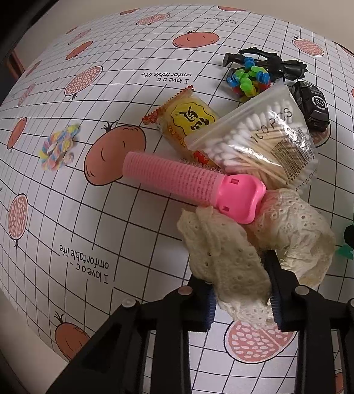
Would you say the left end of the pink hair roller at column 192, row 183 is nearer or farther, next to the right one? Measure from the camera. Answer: farther
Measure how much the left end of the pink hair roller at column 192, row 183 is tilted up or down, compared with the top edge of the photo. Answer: 18° up
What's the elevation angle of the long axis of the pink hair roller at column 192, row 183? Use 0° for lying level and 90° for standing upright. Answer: 13°
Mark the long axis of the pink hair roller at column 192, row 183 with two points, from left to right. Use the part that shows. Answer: column 123, row 162 and column 261, row 205
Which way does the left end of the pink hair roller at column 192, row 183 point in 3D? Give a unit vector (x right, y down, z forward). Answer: (-0.84, -0.30, 0.46)
